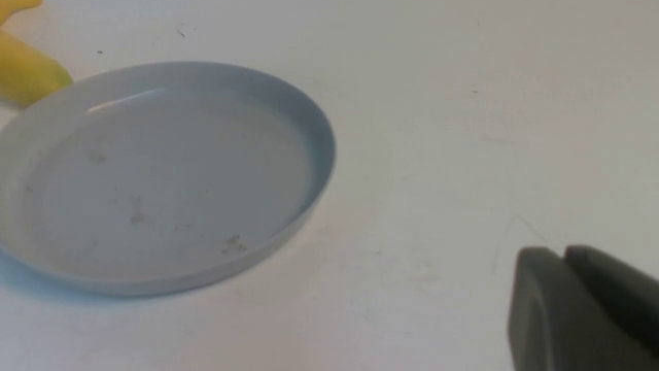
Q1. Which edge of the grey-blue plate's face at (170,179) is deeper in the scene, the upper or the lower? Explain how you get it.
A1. Normal (right, down, forward): (0.07, -0.72, -0.69)
Result: The upper edge.

